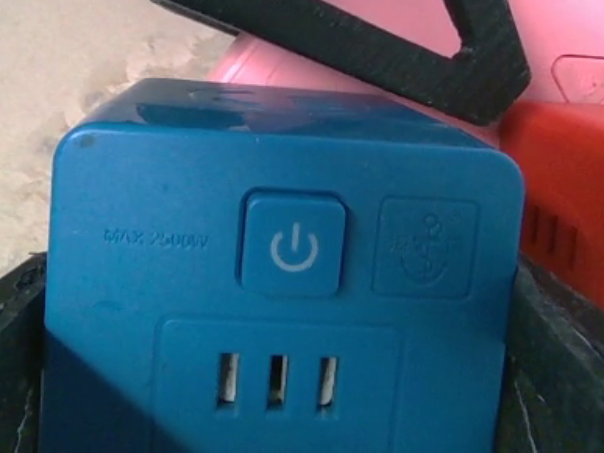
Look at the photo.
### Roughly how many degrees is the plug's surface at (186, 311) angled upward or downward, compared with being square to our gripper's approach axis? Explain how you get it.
Normal (right, down, forward): [0.12, 0.29, -0.95]
Fingers: [-0.03, -0.64, 0.77]
Result: upward by 23 degrees

